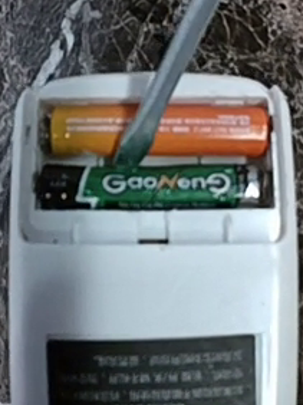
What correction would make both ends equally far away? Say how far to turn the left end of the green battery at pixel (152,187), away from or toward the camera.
turn it toward the camera by 1°
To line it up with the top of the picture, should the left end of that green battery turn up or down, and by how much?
turn it up by 2°
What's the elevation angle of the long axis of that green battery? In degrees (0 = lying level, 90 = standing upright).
16°
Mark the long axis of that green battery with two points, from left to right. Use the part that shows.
(36,191) and (268,183)
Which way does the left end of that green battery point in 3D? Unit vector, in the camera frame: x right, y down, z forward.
(-1.00, 0.04, 0.02)
